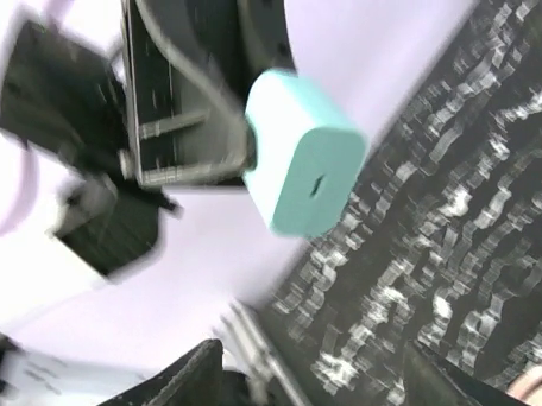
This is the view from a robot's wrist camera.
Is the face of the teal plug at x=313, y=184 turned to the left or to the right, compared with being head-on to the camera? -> to the right
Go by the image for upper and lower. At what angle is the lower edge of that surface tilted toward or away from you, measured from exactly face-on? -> 34 degrees away from me
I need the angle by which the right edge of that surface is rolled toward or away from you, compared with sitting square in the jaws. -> 19 degrees away from me
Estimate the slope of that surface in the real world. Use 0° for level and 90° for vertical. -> 82 degrees
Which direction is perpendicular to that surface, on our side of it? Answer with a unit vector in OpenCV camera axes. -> [0.27, 0.56, -0.79]
